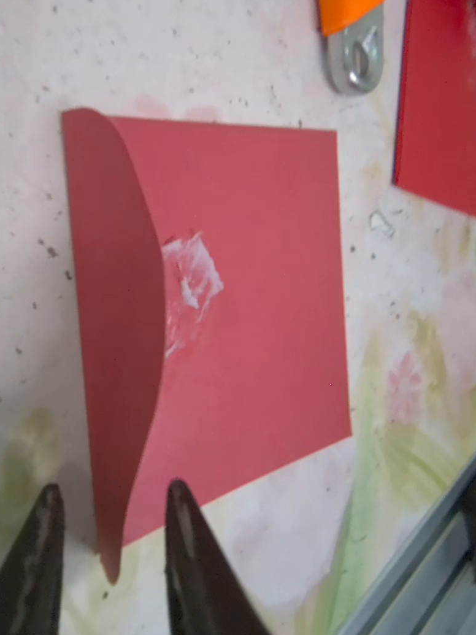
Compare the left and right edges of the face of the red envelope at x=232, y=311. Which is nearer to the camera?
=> The left edge
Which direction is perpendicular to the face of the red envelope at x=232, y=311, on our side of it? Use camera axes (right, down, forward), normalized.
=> (0.71, 0.10, -0.69)
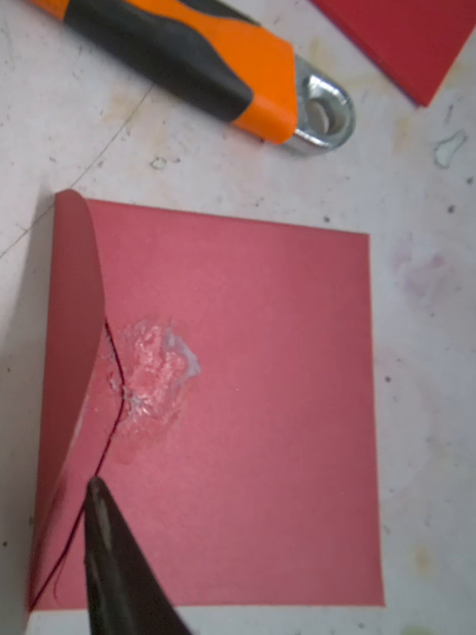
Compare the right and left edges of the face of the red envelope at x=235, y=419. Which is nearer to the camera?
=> The left edge
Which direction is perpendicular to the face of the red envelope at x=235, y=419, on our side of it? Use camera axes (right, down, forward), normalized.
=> (0.59, -0.04, -0.81)
